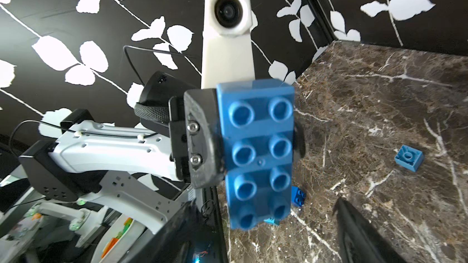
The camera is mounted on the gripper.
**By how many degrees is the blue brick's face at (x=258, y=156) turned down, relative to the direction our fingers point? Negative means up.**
-12

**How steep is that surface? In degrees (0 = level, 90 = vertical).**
81°

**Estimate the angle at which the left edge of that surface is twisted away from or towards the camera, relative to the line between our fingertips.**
towards by 15°

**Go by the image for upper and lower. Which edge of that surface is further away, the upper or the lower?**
lower

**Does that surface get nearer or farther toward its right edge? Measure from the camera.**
farther

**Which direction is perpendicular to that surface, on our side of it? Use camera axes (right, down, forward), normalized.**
(0.09, 0.39, -0.92)

